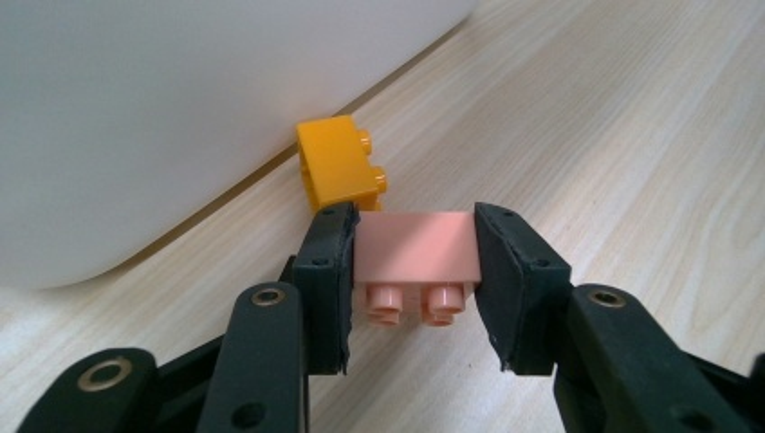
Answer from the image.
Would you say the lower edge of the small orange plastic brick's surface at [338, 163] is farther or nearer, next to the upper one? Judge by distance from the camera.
Nearer.
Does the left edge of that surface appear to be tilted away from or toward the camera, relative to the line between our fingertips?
Toward.
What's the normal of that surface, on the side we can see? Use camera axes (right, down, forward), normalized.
x=0.15, y=-0.45, z=-0.88
